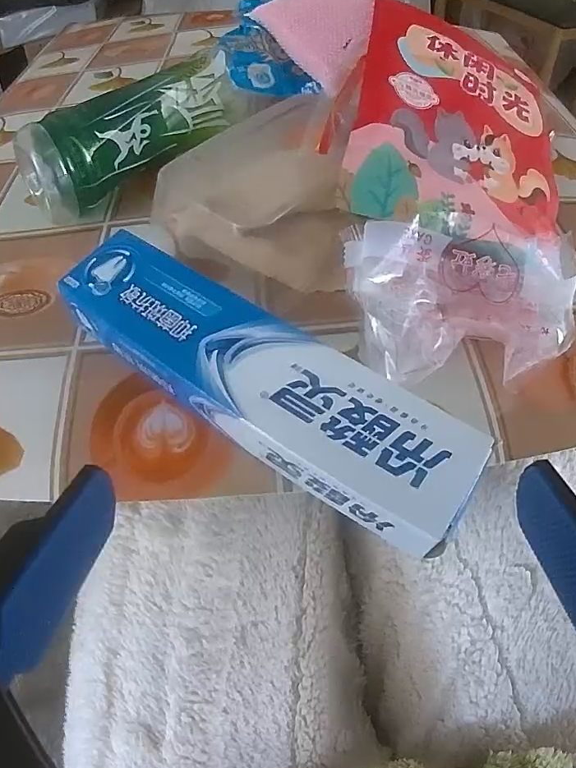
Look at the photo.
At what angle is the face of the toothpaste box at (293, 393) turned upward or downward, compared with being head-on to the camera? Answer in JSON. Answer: {"direction": "up", "degrees": 31}
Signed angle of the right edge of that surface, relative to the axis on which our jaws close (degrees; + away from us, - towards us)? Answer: 0
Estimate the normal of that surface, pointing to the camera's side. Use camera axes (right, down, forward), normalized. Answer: (-0.04, -0.52, -0.85)
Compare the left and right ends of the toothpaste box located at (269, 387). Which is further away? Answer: left
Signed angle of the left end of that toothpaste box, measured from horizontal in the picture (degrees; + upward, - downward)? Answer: 33
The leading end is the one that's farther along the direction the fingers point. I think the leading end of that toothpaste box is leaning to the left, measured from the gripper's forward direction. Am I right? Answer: yes
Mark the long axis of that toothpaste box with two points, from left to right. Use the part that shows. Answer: (76, 255) and (468, 509)
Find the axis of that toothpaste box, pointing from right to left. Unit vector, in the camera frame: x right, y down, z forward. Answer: (-0.80, -0.50, 0.34)
